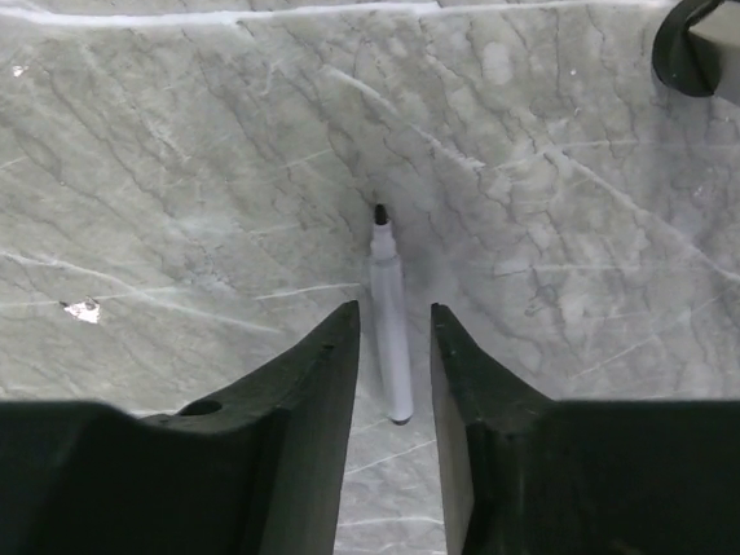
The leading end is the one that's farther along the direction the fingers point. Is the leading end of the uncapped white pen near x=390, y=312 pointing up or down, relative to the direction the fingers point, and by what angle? 74 degrees up
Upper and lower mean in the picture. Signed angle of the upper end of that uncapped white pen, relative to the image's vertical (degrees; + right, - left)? -6
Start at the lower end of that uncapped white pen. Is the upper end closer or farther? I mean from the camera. closer
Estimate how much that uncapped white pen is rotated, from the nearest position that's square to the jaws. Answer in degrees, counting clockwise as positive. -3
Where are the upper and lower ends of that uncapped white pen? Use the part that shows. x=379, y=204 and x=401, y=423
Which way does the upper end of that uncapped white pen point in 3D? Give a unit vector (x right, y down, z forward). [-0.10, -0.80, -0.59]
